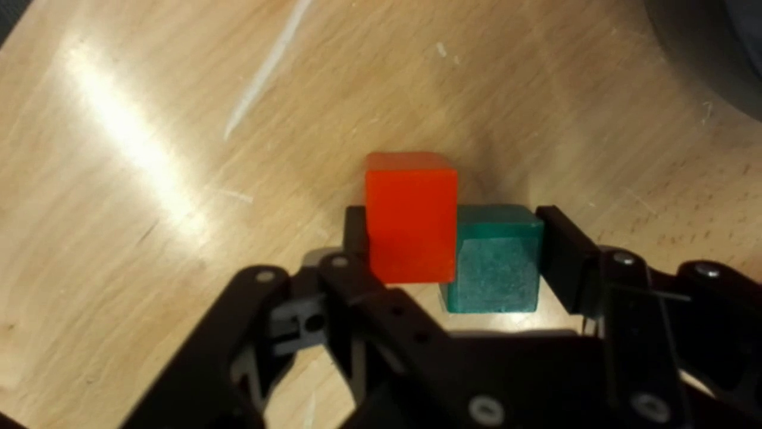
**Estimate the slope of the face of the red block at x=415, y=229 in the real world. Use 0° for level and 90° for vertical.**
2°

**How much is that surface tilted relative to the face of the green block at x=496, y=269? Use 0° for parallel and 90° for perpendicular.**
1°

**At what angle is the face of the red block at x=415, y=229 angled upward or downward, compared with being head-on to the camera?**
down by 17°

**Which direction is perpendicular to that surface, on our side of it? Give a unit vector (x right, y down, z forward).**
x=0.01, y=0.26, z=-0.97

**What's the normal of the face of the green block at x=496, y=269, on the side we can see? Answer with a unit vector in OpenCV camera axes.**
x=0.00, y=0.25, z=-0.97

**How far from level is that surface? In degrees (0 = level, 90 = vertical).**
3°

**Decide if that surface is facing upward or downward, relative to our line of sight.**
down

